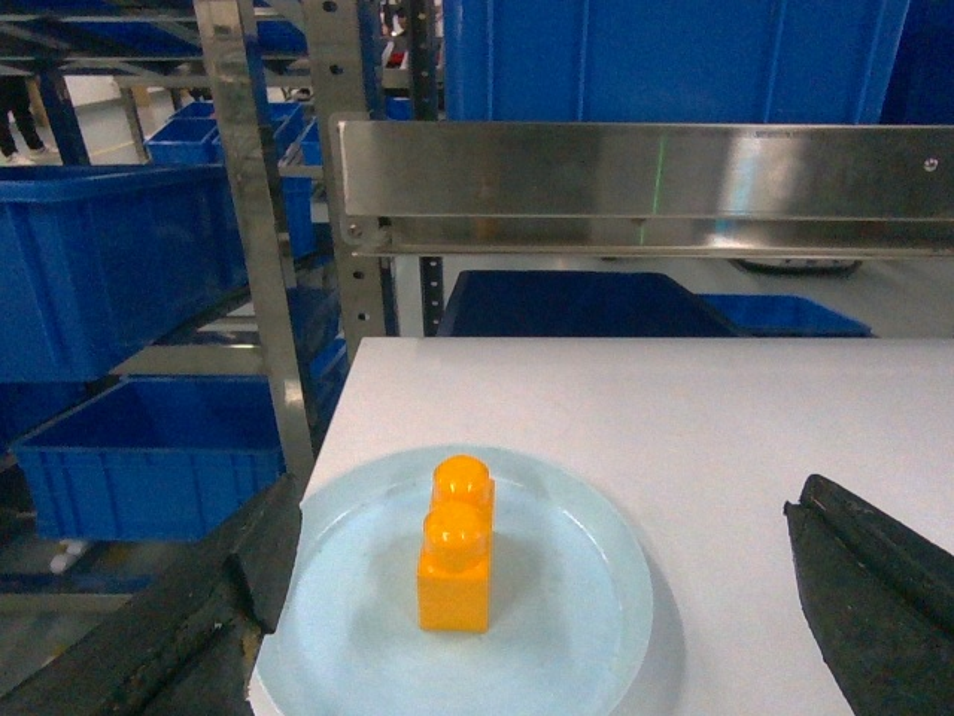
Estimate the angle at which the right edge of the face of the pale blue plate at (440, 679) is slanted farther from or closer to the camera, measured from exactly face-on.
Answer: 4° closer
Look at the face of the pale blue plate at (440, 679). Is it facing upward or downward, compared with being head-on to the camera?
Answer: Up
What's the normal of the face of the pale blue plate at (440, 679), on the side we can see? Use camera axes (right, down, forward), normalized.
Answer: [-0.02, -0.86, -0.51]
